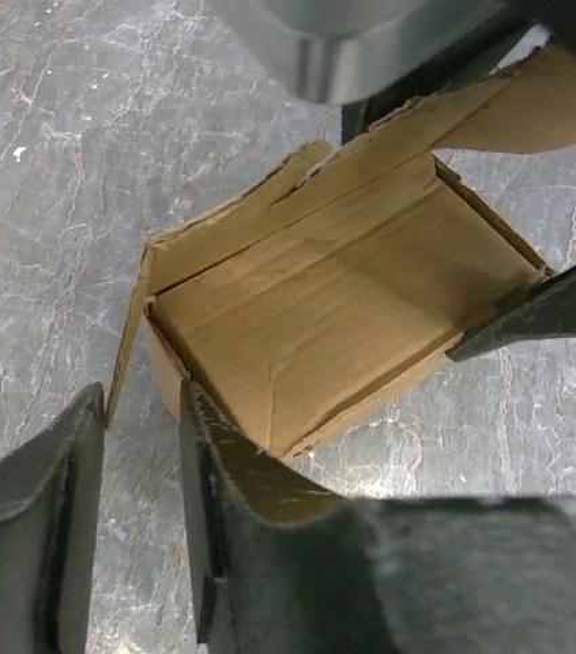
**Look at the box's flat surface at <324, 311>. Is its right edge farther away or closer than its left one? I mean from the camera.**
farther away

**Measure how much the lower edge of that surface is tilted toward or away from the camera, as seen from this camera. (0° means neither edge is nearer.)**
23° toward

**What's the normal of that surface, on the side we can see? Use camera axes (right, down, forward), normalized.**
[0.22, -0.35, -0.91]

